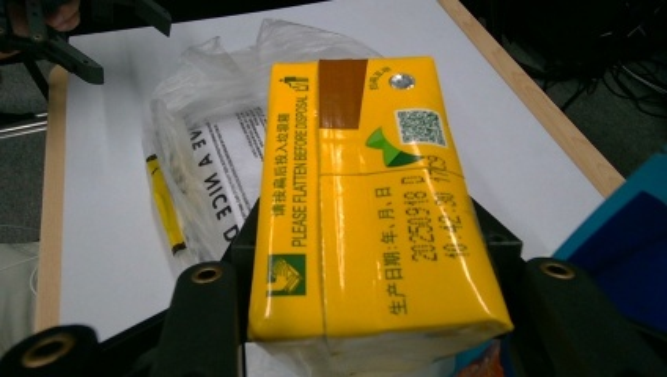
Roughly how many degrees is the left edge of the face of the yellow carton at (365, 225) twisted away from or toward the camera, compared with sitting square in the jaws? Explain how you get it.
Normal (right, down, forward): x=-0.06, y=-0.49, z=-0.87
Line between the fingertips: x=1.00, y=0.01, z=0.01
Result: Away by 4°.
